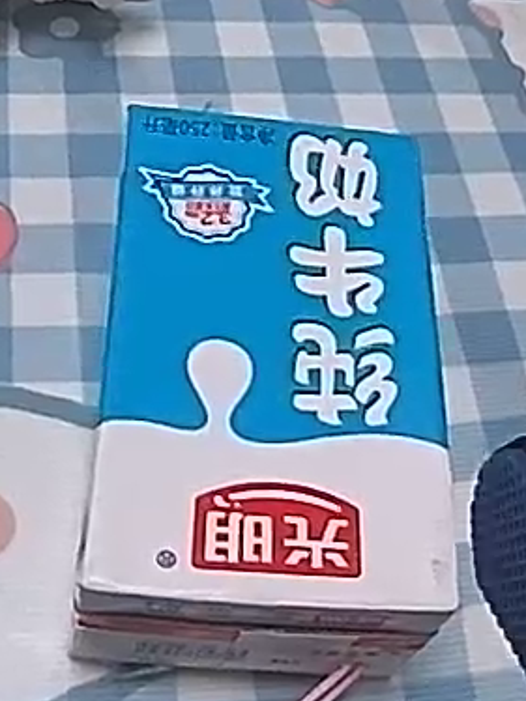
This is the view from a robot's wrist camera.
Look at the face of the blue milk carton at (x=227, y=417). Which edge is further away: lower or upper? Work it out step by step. Normal (right, down, forward): [0.18, -0.53, -0.83]
Result: Upper.
